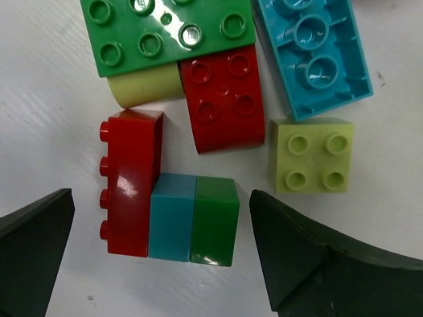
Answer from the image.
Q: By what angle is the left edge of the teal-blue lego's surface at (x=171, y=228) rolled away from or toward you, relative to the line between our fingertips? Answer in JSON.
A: {"direction": "away", "degrees": 5}
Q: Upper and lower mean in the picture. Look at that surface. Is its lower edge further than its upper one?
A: yes
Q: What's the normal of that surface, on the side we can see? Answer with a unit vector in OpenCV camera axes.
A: x=0.03, y=0.26, z=-0.96
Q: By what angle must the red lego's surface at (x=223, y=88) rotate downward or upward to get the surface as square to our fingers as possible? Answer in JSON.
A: {"turn": "down", "degrees": 30}
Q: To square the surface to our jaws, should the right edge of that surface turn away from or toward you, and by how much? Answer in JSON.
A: {"turn": "away", "degrees": 5}
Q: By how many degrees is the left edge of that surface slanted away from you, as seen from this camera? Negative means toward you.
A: -3
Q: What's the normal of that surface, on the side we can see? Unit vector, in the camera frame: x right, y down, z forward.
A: x=0.01, y=0.33, z=-0.94
